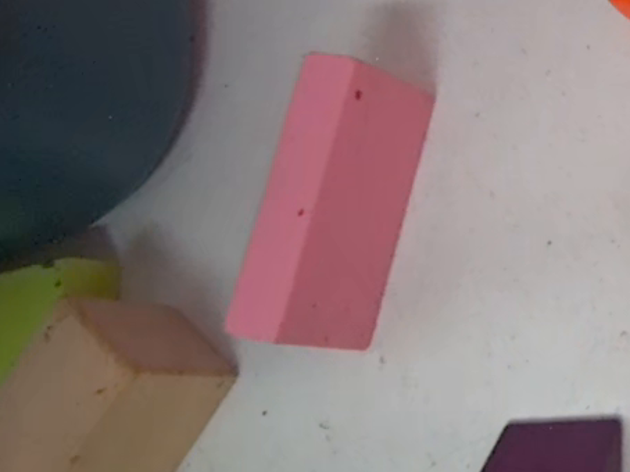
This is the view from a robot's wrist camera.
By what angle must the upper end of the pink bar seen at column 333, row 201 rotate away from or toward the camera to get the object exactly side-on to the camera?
turn it 2° toward the camera
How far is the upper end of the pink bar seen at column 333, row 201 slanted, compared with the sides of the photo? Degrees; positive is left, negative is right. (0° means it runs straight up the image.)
-16
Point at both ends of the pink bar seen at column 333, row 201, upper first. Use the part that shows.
column 373, row 64 and column 292, row 347
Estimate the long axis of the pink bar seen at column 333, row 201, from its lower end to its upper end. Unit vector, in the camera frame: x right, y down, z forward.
[0.24, -0.97, 0.00]
